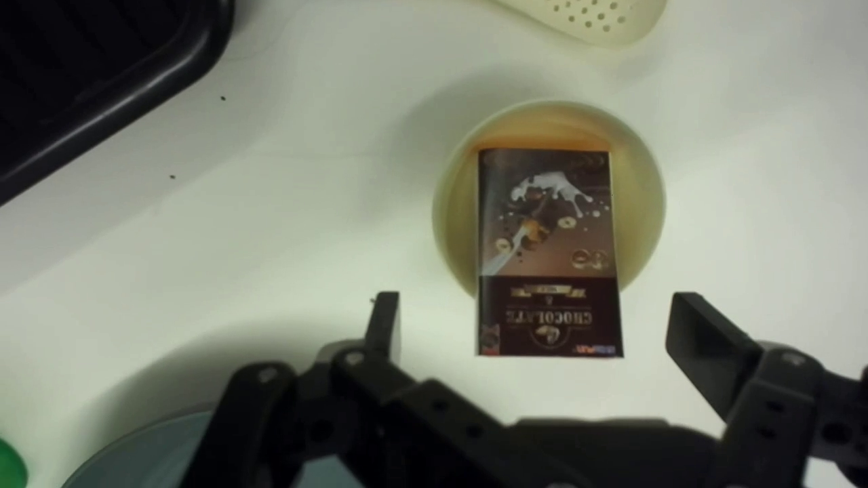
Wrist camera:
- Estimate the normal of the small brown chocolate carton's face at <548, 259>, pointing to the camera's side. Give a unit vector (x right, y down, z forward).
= (-0.10, -0.23, -0.97)
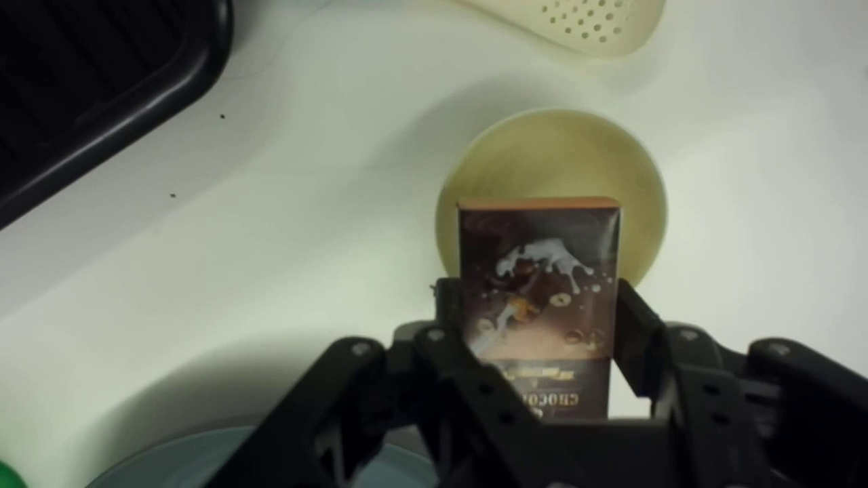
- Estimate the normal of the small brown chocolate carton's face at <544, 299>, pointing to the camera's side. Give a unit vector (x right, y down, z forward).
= (-0.03, 0.20, -0.98)
